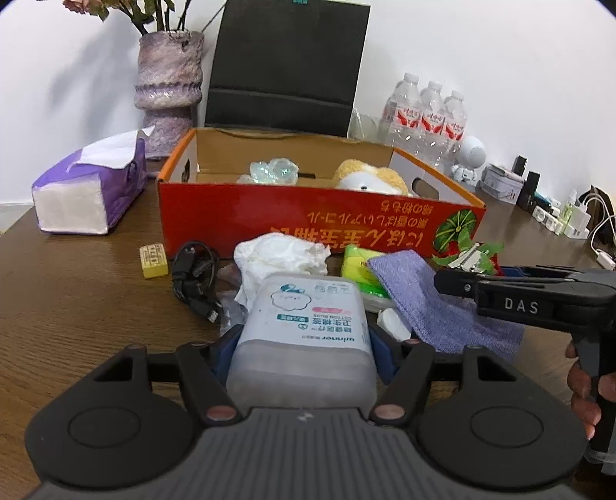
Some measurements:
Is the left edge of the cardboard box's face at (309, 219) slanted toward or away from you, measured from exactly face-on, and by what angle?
Toward by 15°
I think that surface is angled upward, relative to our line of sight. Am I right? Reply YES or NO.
NO
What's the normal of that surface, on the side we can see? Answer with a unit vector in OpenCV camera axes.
x=0.22, y=0.60, z=-0.77
